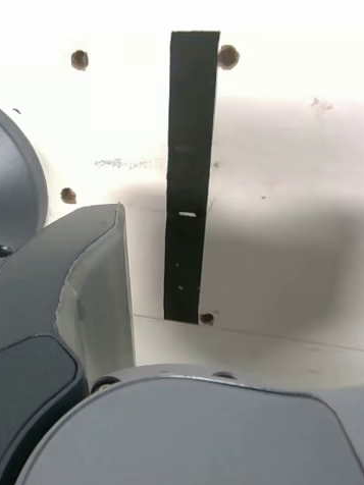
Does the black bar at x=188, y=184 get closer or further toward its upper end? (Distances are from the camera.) Closer
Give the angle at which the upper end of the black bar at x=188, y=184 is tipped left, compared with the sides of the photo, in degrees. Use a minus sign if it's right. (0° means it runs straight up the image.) -4
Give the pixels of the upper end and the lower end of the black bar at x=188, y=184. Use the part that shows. x=198, y=32 and x=178, y=321
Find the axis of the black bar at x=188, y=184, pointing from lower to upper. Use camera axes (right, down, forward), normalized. [0.06, -0.88, -0.47]
